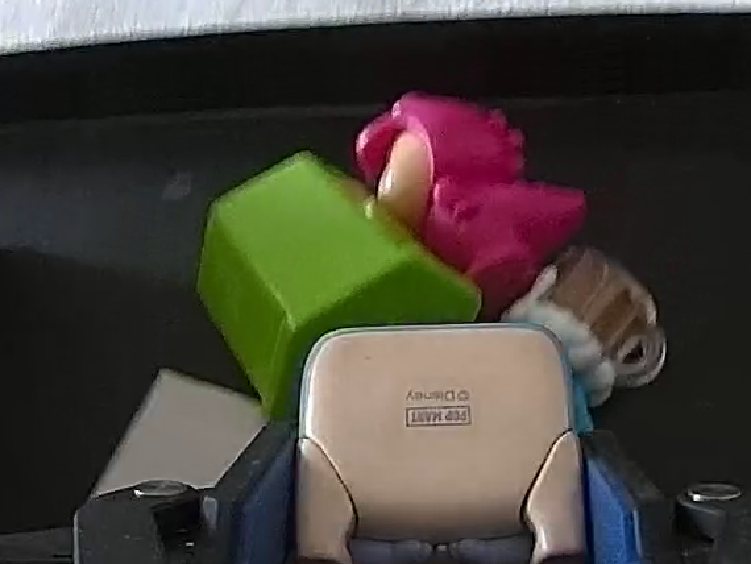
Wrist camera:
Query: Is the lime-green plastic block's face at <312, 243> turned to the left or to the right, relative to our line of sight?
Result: left
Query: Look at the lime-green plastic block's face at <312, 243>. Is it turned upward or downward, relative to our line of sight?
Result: up
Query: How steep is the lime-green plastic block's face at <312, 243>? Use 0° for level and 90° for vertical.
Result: 2°
